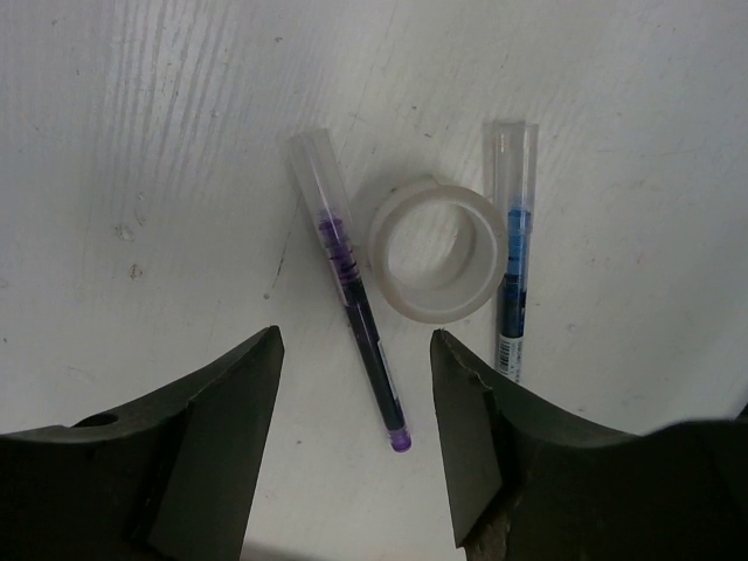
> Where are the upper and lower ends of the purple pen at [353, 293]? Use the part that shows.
[304, 134] and [402, 452]
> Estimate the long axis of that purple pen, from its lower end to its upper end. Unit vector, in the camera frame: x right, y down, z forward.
[-0.26, -0.90, -0.34]
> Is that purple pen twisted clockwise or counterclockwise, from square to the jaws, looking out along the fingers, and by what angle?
18 degrees counterclockwise
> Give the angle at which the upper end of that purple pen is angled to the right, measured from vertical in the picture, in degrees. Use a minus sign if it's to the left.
-17
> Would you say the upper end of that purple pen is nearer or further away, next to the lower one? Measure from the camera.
Nearer
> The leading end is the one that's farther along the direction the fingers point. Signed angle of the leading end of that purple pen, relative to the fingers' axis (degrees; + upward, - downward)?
61
